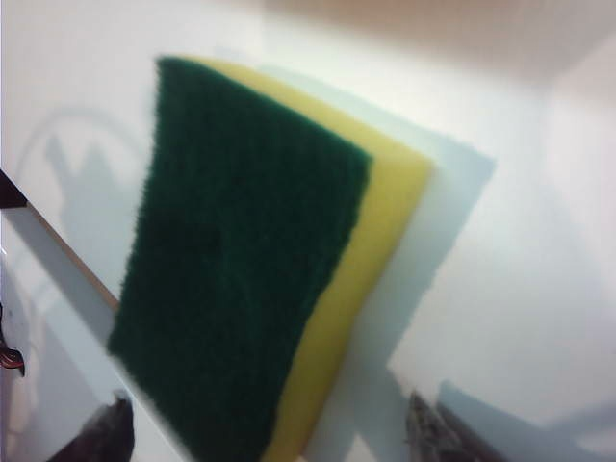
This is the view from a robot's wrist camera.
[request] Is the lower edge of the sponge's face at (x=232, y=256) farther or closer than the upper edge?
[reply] Farther
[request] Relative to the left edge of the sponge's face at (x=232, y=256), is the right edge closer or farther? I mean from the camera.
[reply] Closer
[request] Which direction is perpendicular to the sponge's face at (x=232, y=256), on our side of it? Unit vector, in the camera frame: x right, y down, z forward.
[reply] [-0.64, 0.12, -0.76]
